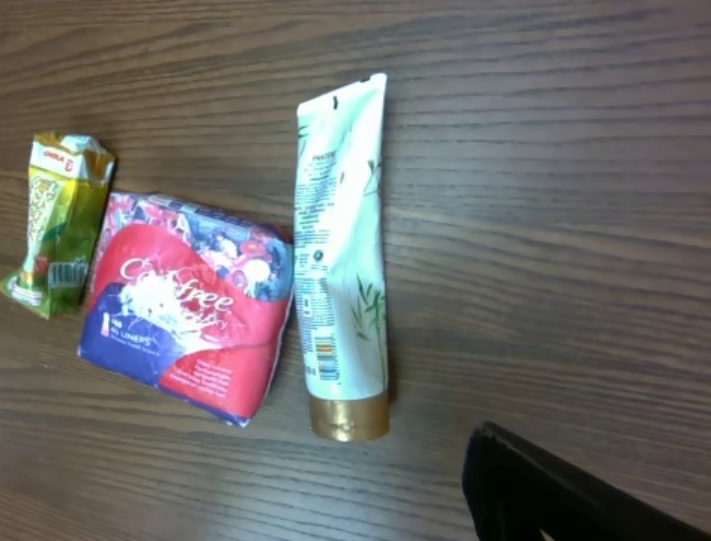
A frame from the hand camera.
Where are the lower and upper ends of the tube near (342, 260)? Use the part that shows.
(348, 441) and (336, 78)
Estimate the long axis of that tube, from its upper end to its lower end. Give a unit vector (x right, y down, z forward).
[0.03, 1.00, -0.01]
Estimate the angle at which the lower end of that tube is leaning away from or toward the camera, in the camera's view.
2 deg toward.
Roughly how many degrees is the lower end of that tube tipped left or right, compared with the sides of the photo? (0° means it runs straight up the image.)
2 deg right.
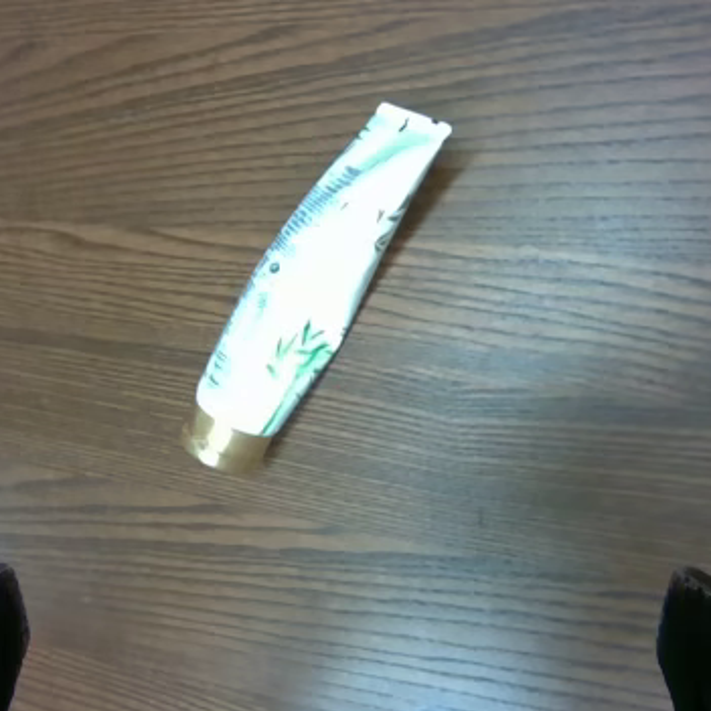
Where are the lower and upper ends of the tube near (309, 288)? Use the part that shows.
(203, 462) and (420, 107)
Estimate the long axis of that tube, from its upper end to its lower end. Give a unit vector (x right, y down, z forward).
[-0.53, 0.83, 0.16]
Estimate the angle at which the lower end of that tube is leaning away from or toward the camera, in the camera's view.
7 deg away.
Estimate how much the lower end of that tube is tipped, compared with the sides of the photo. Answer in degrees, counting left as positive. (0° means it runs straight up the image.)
32
